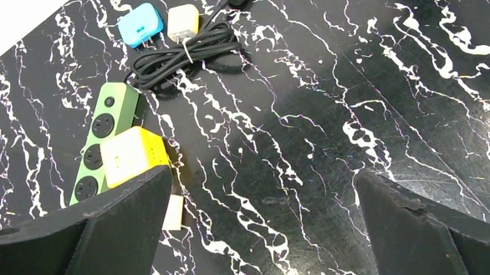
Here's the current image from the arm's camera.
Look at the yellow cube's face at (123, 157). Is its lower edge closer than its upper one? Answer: Yep.
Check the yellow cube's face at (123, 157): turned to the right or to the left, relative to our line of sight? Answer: Left.
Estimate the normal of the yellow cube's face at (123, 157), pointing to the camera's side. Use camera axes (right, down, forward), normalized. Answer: x=-0.30, y=-0.26, z=-0.92
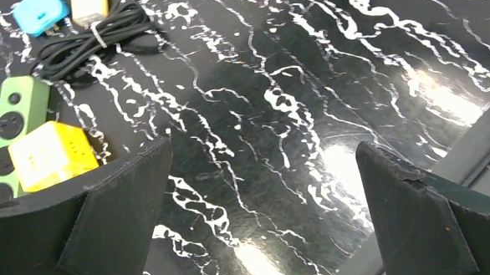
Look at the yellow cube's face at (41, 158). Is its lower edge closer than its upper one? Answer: Yep.
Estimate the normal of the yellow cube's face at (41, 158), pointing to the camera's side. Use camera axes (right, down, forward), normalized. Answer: x=-0.17, y=-0.15, z=-0.97
